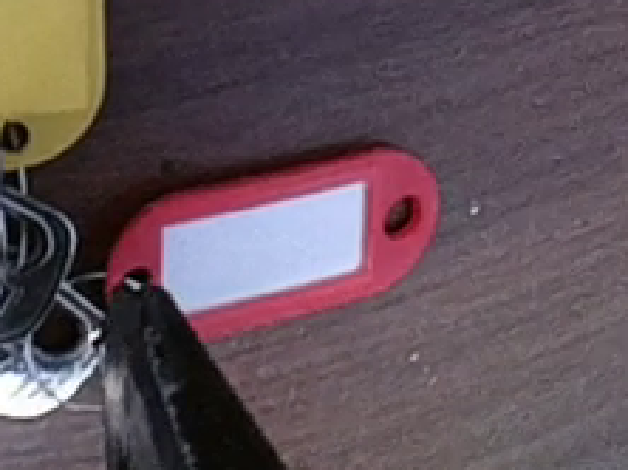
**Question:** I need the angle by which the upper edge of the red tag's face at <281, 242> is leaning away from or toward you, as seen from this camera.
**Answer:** 25° toward

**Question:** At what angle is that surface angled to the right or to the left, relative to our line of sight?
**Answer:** 29° right

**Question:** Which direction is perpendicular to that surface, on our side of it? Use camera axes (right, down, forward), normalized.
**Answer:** (0.48, 0.37, -0.79)

